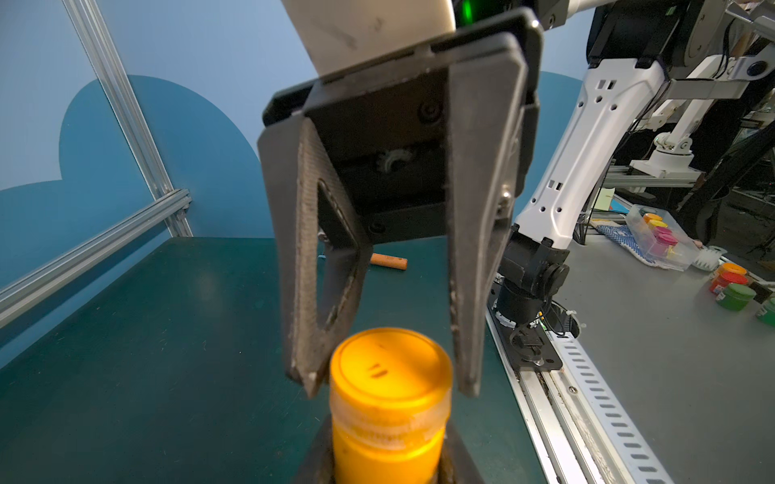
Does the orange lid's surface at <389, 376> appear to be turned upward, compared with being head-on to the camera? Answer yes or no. Yes
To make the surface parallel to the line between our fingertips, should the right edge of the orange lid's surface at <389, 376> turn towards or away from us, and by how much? Turn it towards us by 2 degrees
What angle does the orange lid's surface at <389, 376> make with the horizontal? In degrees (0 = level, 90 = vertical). 9 degrees
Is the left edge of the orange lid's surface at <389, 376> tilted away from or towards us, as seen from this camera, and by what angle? Towards by 3 degrees
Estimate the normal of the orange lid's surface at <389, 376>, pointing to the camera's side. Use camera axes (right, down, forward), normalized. (0.04, -0.93, -0.37)
